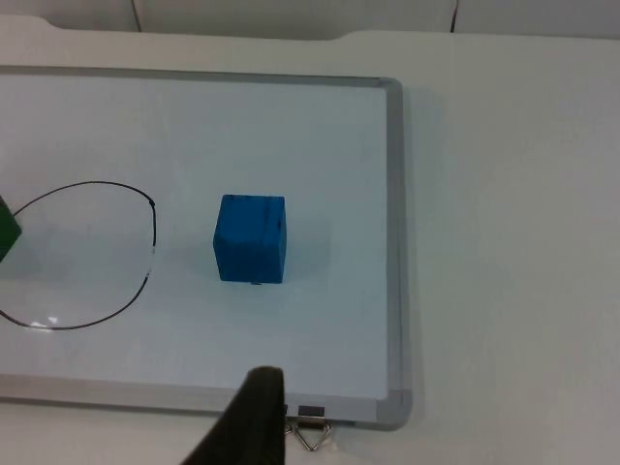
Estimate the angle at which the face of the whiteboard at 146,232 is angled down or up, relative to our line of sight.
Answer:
up by 42°
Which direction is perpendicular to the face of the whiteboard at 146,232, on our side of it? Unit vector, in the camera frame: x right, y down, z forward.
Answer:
x=-0.02, y=-0.66, z=-0.75
